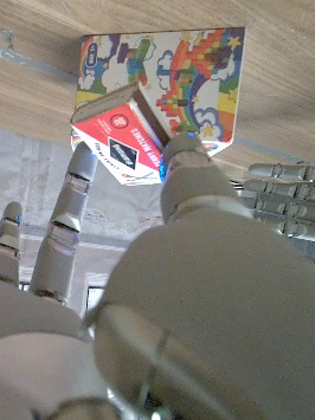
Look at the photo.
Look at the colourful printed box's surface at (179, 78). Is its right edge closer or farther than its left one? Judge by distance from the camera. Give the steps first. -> Normal (right, down, forward): x=0.21, y=-0.06, z=-0.98
Result: farther
